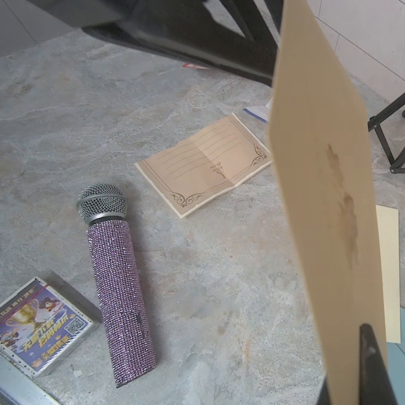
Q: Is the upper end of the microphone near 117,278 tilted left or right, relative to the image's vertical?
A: Left.
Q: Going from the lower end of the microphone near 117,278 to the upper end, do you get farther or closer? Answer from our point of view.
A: Farther.
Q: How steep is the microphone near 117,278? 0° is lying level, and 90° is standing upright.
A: 3°.
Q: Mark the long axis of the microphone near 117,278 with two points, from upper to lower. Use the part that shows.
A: 99,183 and 136,378
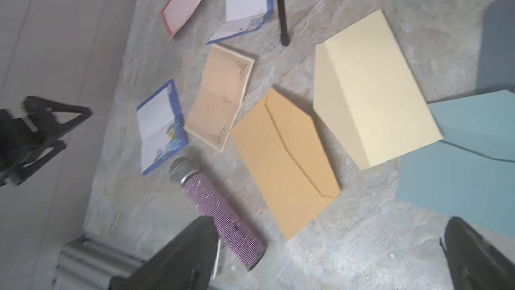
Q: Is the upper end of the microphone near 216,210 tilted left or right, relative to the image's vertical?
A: Left.
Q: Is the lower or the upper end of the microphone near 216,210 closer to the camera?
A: Lower.
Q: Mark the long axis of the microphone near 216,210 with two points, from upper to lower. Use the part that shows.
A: 175,159 and 258,261
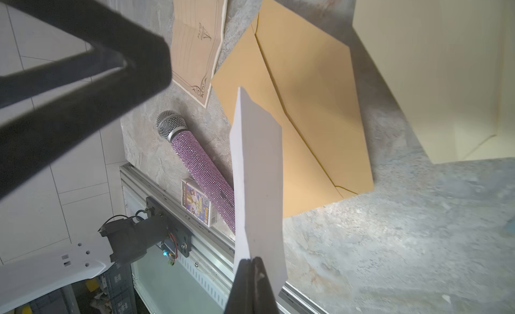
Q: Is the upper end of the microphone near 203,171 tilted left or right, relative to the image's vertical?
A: Left.
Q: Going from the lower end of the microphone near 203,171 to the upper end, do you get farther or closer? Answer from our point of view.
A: Farther.
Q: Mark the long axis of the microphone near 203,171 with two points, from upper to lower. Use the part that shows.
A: 163,111 and 241,228
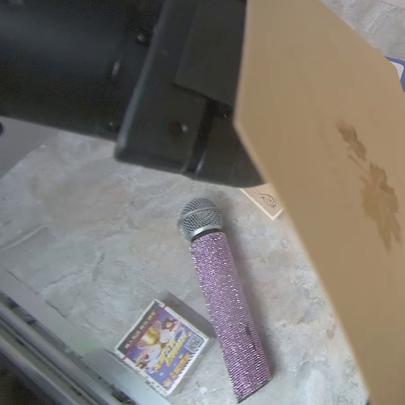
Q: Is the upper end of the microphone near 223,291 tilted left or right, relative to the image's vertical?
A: Left.
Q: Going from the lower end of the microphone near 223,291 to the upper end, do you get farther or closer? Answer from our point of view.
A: Farther.
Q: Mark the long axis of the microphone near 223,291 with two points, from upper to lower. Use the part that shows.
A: 193,199 and 255,391
